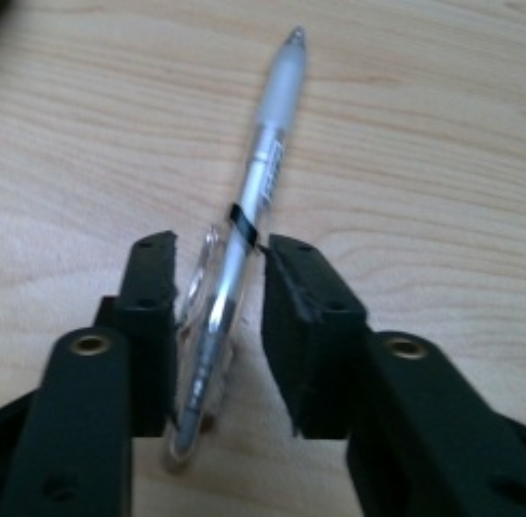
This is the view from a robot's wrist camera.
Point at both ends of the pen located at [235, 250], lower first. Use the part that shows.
[173, 462] and [299, 28]

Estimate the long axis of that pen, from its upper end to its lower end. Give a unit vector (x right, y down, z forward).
[-0.21, 0.85, -0.48]

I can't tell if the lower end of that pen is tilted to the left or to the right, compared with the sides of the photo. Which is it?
to the left

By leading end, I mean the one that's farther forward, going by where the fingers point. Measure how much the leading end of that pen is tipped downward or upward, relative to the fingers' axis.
upward by 45°

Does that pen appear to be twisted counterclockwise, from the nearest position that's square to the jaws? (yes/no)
no

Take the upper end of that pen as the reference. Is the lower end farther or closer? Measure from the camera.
closer

